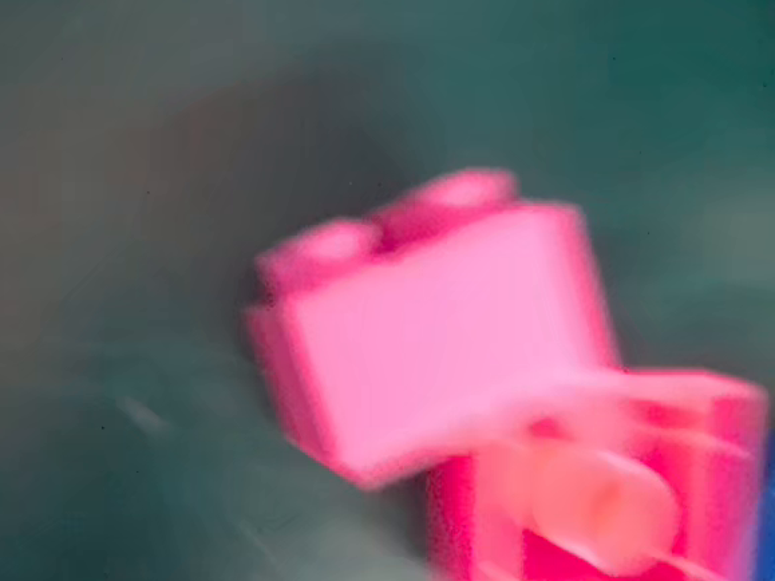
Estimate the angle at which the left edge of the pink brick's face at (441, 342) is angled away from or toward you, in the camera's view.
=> 16° toward
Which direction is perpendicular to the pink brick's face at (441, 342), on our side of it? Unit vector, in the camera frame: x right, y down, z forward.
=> [0.23, 0.01, -0.97]
